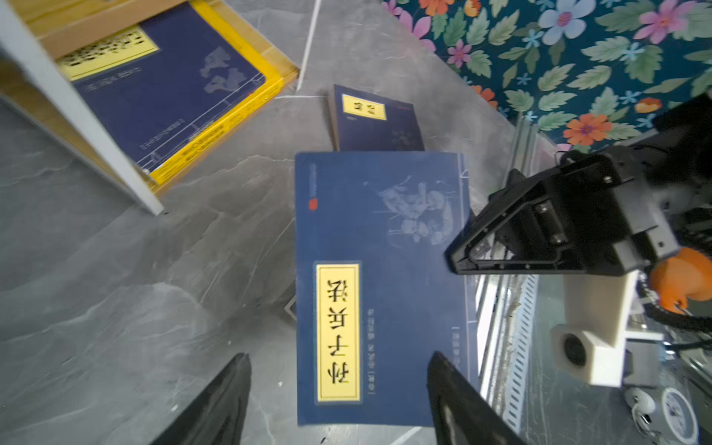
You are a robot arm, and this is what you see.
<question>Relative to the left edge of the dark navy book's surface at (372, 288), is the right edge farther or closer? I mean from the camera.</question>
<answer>Farther</answer>
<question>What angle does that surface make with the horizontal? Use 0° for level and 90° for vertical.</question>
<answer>24°</answer>
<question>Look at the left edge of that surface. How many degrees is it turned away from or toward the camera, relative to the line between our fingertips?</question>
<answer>2° toward the camera</answer>
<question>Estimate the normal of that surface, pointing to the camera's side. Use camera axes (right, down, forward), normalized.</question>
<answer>[0.09, -0.10, -0.99]</answer>
